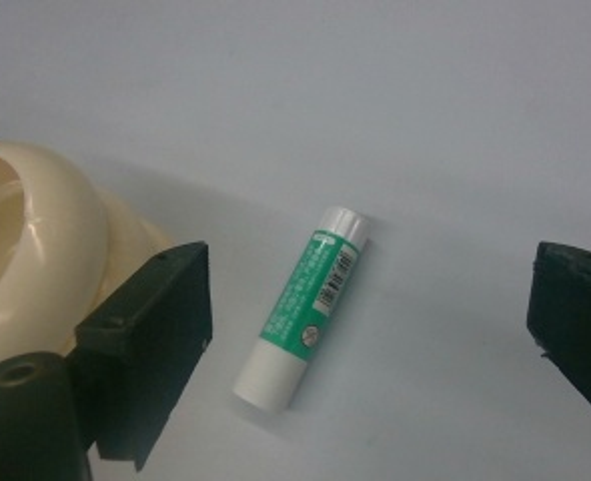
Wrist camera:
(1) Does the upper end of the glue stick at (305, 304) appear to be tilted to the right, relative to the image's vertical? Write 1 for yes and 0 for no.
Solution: 1
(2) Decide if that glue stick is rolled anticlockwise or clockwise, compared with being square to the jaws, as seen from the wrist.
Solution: clockwise
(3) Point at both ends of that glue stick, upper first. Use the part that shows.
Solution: (350, 210) and (256, 405)
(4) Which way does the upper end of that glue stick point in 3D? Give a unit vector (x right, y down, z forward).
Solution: x=0.44, y=-0.86, z=0.24
